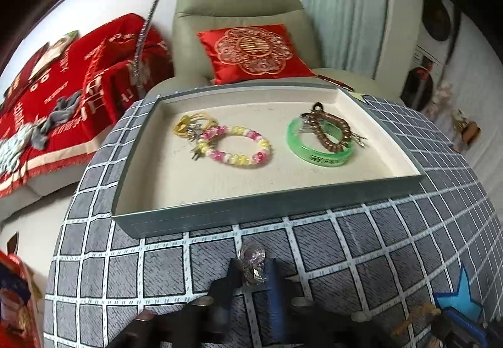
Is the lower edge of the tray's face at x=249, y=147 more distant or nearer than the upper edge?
nearer
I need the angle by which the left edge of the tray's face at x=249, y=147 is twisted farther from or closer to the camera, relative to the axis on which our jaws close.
0 deg
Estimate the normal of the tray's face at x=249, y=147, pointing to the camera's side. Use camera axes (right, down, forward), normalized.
x=0.00, y=-0.71, z=-0.70
